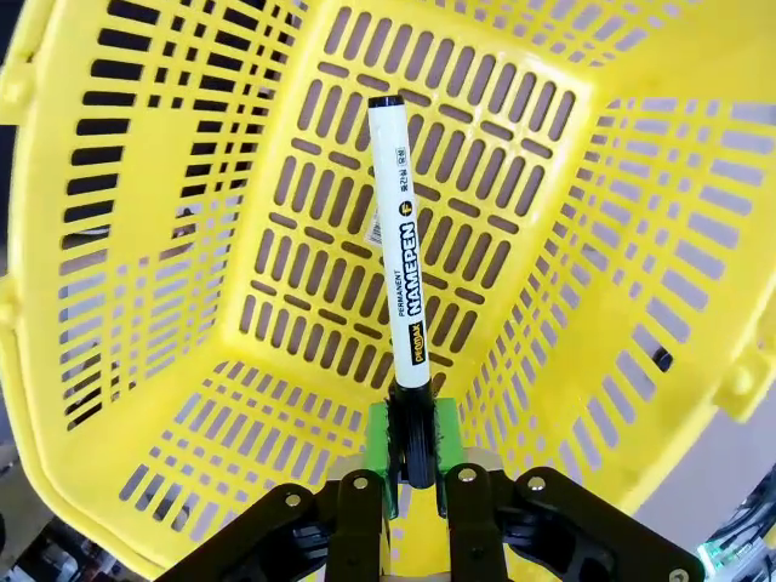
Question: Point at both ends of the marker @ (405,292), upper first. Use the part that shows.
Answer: (388,95) and (419,488)

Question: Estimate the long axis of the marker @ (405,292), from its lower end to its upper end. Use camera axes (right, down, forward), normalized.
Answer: [-0.09, -0.92, -0.39]

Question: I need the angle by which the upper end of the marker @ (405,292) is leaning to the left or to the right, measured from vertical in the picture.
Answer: To the left by 4 deg

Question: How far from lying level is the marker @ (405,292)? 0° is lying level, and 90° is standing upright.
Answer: 3 deg

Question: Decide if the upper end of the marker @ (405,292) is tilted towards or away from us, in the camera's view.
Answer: Towards us

